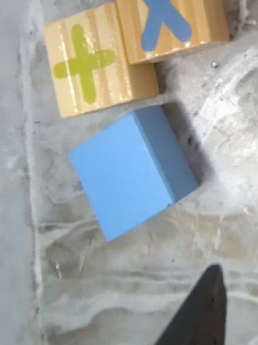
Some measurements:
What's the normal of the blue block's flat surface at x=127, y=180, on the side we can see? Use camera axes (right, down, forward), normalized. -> x=-0.61, y=0.24, z=-0.76
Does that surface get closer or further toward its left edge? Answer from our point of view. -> further
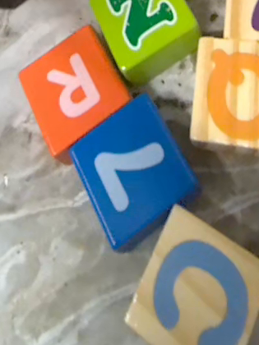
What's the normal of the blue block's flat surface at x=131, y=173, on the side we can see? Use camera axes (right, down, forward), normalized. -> x=-0.24, y=-0.16, z=-0.96
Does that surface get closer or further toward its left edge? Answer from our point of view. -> further
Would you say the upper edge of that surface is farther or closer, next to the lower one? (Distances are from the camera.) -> farther
